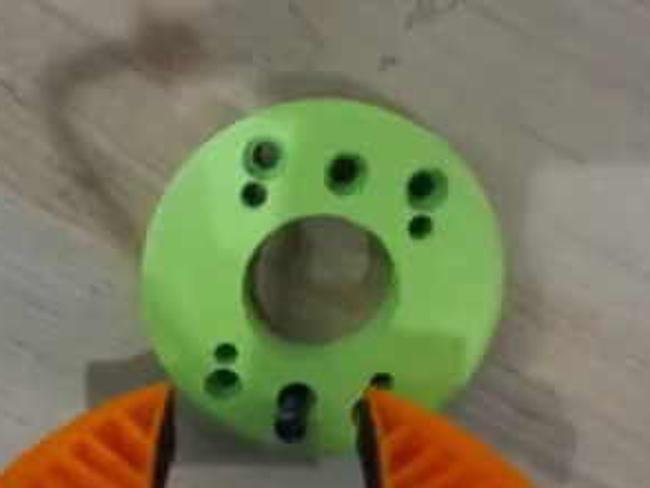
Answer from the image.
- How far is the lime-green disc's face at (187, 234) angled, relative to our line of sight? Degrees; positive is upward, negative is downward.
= -9
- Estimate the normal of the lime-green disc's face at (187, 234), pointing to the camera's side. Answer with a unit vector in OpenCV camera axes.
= x=0.04, y=0.16, z=-0.99
